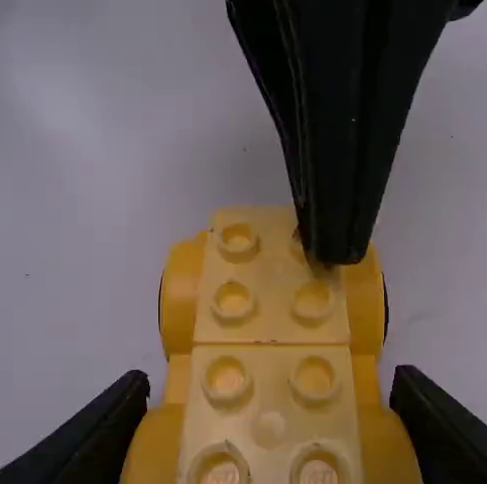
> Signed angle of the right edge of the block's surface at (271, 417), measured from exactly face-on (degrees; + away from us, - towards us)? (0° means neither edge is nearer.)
0
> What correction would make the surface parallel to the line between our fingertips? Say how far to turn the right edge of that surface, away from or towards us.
turn it 1° towards us
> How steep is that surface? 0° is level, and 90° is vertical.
4°
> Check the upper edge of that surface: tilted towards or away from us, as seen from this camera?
away
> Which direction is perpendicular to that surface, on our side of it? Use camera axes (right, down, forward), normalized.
x=-0.06, y=-0.57, z=-0.82
